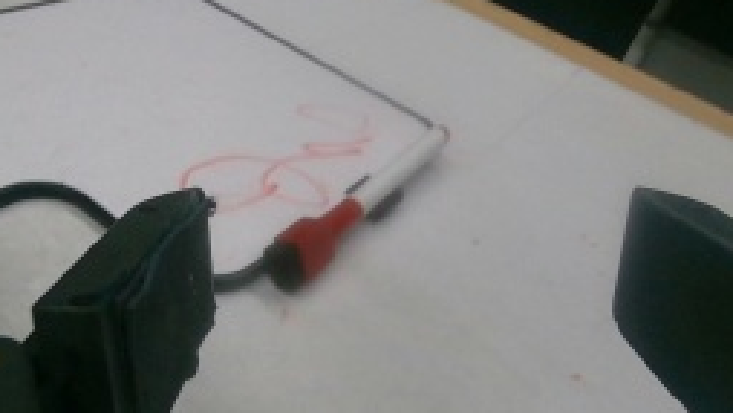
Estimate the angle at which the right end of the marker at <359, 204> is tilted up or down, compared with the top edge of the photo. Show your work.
Ends: right <448, 131>; left <271, 276>
Result: Up by 39°
